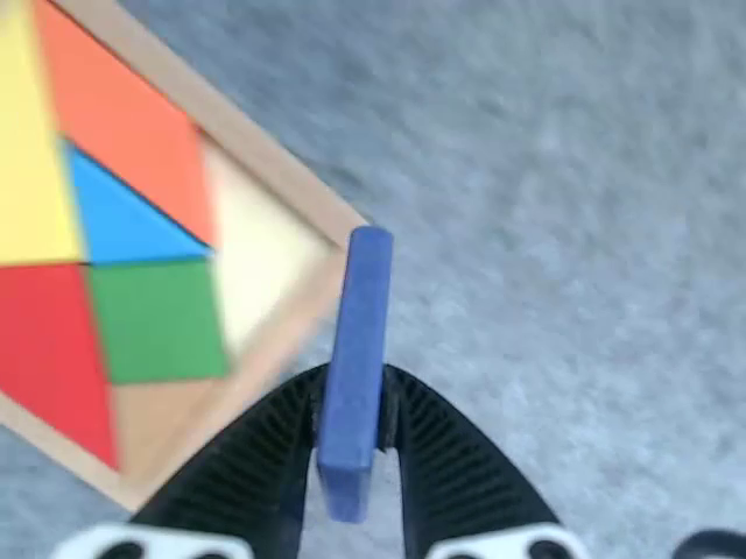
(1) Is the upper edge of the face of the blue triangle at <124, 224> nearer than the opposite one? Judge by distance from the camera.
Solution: Yes
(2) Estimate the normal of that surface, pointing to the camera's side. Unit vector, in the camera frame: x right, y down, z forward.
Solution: (0.03, 0.23, -0.97)
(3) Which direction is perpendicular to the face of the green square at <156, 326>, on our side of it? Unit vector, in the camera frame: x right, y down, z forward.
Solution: (0.02, 0.23, -0.97)
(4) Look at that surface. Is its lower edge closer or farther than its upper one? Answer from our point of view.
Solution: Farther
